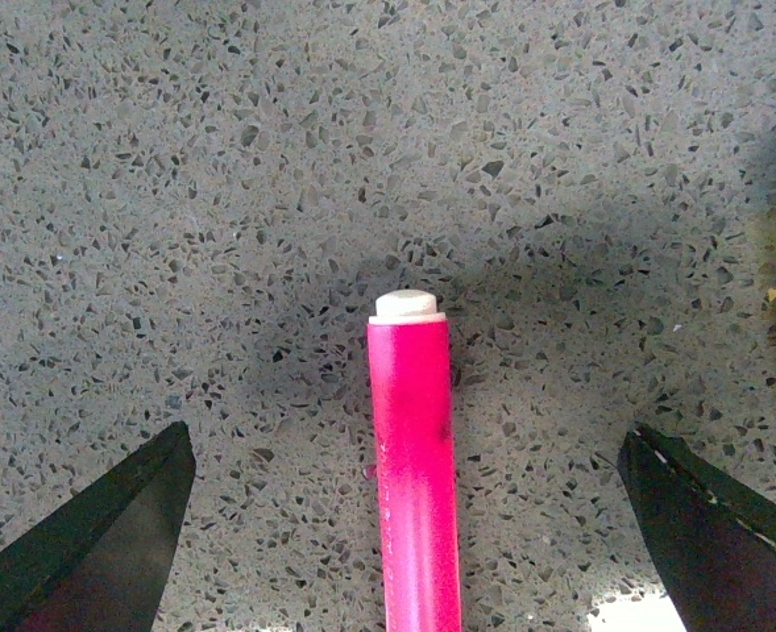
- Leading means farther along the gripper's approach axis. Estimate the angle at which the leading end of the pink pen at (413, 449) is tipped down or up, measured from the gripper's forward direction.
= Up by 64°
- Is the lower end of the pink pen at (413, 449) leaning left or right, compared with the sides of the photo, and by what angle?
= Right by 3°
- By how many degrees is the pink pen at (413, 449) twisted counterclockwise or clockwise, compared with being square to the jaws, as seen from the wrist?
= Counterclockwise by 5°
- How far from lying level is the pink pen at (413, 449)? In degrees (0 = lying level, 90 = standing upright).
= 1°
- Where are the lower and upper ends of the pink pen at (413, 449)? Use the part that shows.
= (421, 631) and (405, 290)
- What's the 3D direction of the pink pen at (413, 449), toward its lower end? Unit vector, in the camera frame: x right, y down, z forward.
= [0.05, 1.00, 0.06]
